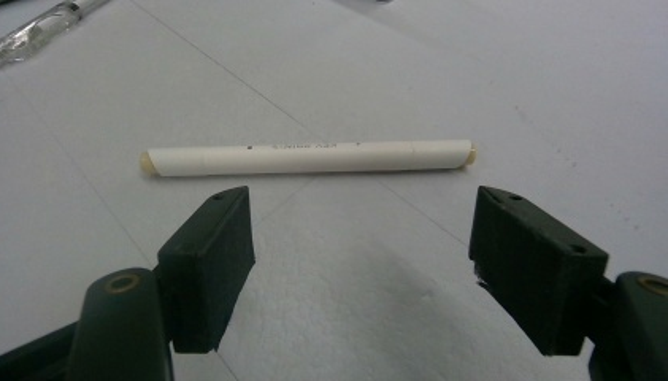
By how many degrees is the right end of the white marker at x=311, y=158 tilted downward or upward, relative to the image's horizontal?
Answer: upward by 2 degrees
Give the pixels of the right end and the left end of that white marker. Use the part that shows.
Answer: x=475, y=154 and x=140, y=164
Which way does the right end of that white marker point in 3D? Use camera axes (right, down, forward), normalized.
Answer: (1.00, -0.03, 0.02)
